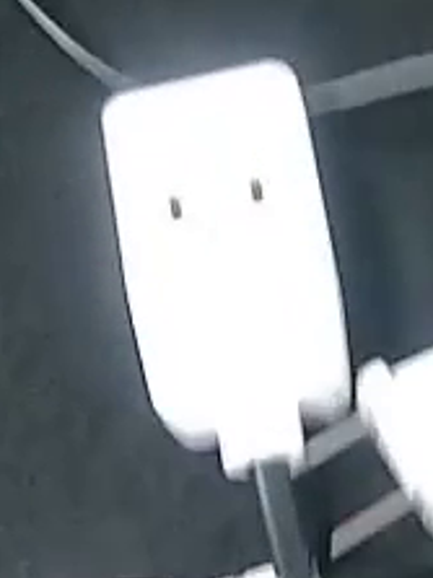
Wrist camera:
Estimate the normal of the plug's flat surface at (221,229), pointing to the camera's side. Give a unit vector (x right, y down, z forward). [-0.19, -0.36, -0.91]
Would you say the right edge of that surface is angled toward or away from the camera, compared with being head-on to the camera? Toward the camera
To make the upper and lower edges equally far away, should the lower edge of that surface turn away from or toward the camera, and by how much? Turn it 25° away from the camera
